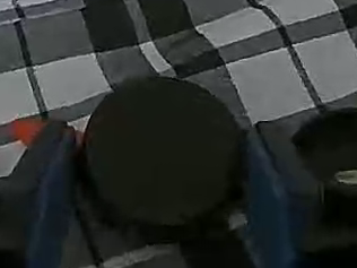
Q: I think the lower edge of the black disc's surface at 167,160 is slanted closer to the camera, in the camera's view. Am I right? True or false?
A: True.
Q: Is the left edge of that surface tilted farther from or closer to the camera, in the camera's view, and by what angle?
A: 6° farther from the camera.
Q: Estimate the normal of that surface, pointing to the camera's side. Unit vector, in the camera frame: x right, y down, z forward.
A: (-0.09, -0.40, -0.91)
